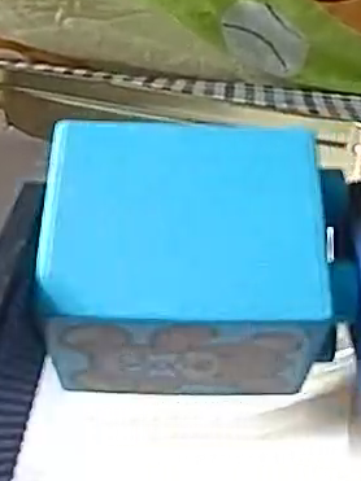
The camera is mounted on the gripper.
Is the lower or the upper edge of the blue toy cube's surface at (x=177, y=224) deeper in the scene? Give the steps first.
Normal (right, down, forward): [0.00, -0.50, -0.87]
Result: the upper edge
